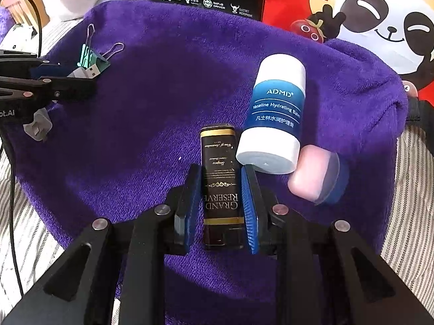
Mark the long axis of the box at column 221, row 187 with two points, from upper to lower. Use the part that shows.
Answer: column 218, row 124 and column 225, row 249
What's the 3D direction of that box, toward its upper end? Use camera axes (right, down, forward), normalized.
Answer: (-0.05, -0.96, 0.28)
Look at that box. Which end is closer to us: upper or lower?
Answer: Lower.
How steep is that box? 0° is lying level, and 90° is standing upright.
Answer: 1 degree.
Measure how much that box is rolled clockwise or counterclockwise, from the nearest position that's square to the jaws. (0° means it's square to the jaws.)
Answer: 4 degrees counterclockwise.
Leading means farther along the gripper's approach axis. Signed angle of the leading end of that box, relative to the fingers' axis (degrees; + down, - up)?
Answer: -46
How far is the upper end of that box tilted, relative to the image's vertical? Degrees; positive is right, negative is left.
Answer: -3
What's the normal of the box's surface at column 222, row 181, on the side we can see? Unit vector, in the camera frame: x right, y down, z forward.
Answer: (-0.06, -0.28, -0.96)
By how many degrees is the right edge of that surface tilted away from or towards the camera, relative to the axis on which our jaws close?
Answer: 2 degrees towards.
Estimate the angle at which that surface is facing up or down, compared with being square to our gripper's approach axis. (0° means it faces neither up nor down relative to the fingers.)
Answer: 44 degrees up.
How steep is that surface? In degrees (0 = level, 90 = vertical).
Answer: 1 degree.
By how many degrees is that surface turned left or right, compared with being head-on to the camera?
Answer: 2 degrees left.
